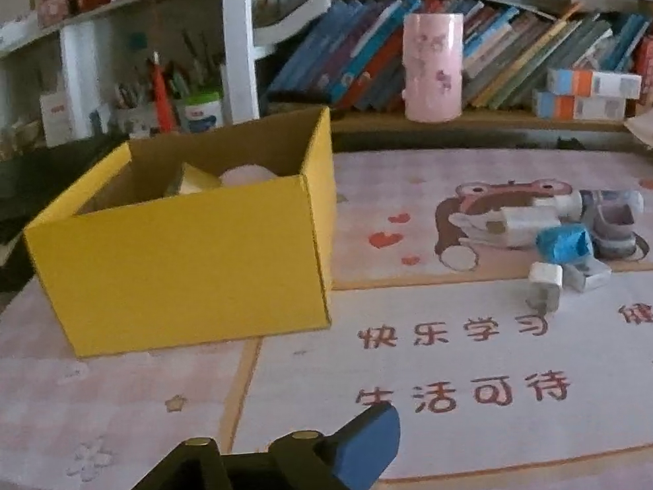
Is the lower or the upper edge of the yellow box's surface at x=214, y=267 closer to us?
The upper edge.
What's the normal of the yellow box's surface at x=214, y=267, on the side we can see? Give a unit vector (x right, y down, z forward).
x=0.00, y=0.47, z=-0.88
